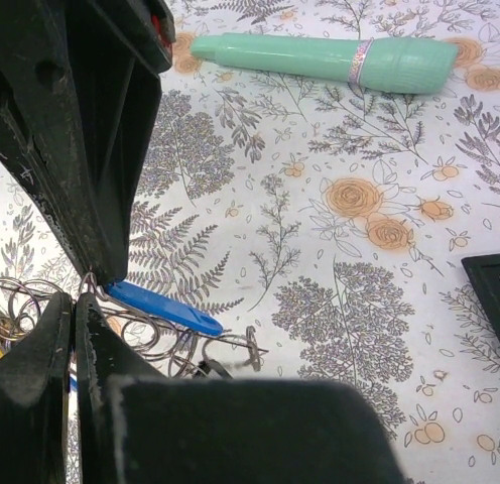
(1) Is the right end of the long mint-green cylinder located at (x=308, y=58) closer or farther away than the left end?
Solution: closer
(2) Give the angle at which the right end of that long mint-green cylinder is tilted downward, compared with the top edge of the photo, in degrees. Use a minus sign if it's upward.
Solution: 5
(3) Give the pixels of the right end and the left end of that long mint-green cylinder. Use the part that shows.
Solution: (x=451, y=70) and (x=191, y=46)
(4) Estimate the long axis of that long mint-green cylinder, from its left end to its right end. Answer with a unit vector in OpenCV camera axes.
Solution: (0.89, 0.35, -0.29)
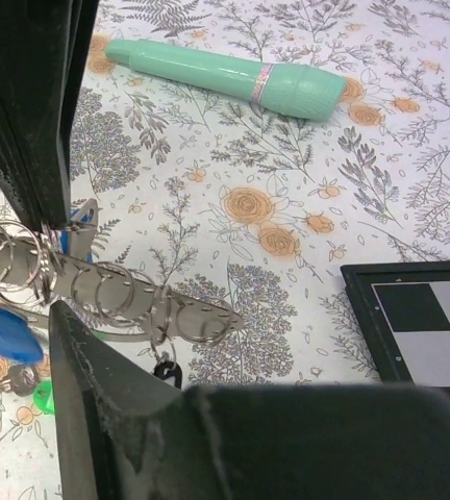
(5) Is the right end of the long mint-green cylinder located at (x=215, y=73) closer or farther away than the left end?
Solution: closer
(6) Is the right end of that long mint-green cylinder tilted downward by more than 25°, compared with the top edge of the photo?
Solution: no
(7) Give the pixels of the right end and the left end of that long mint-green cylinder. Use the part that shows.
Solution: (x=337, y=103) and (x=106, y=46)
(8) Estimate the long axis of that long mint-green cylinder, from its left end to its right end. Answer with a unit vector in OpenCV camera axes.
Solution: (0.89, 0.43, -0.14)
